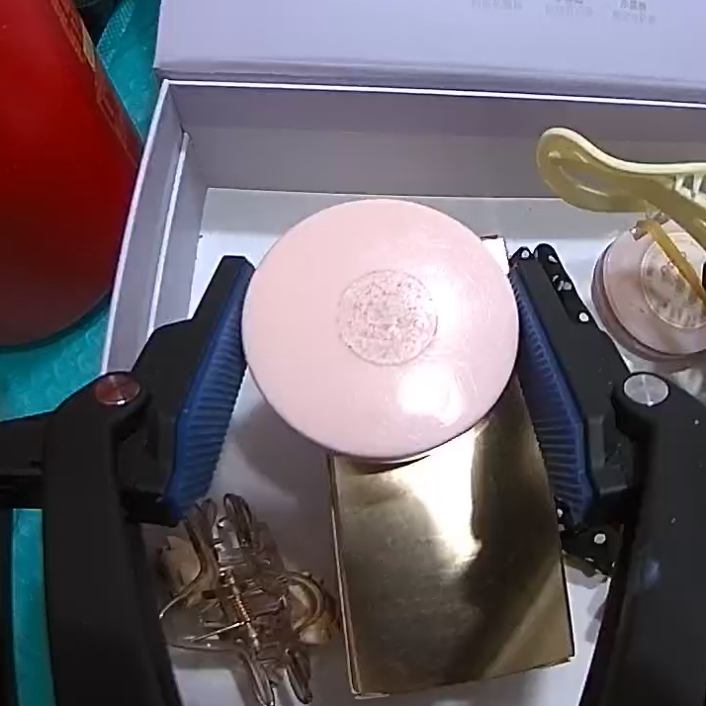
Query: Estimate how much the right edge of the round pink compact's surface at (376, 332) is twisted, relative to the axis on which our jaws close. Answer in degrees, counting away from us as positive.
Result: 1
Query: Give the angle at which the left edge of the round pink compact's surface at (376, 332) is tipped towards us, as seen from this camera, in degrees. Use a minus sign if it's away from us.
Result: 2
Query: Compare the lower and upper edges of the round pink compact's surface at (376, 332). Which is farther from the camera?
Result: The upper edge.
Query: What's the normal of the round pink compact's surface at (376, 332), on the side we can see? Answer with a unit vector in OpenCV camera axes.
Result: x=0.00, y=-0.21, z=-0.98
